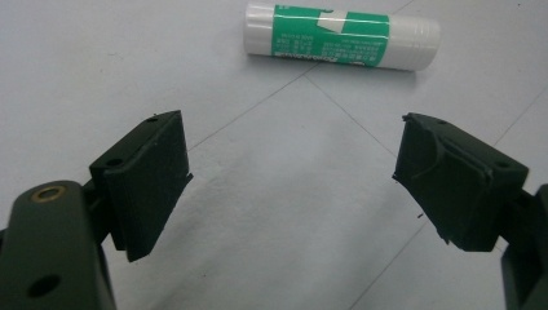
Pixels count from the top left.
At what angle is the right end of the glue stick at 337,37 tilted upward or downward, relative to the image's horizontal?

4 degrees downward

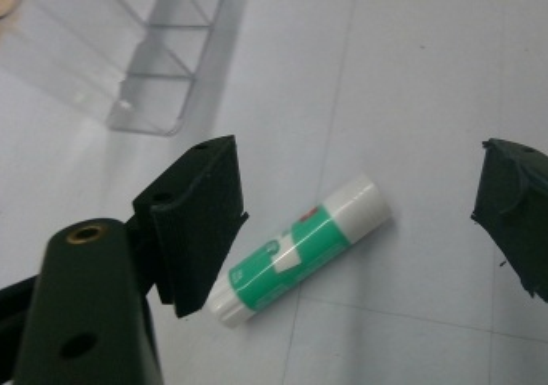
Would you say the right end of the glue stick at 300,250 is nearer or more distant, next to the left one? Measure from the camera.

nearer

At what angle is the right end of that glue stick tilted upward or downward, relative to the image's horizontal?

38 degrees upward

